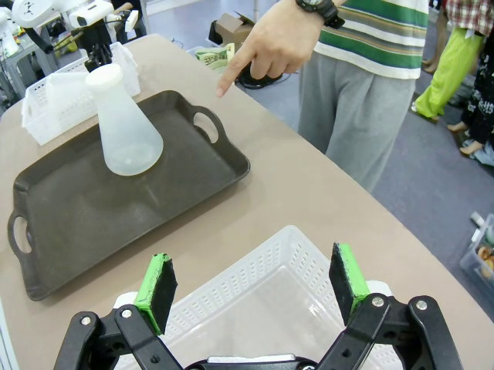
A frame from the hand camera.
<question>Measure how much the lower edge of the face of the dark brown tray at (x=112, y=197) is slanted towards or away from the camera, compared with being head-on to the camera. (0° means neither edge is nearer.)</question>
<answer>Towards by 38 degrees.</answer>
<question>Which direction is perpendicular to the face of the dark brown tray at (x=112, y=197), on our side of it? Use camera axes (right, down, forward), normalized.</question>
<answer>x=-0.03, y=-0.60, z=-0.80</answer>
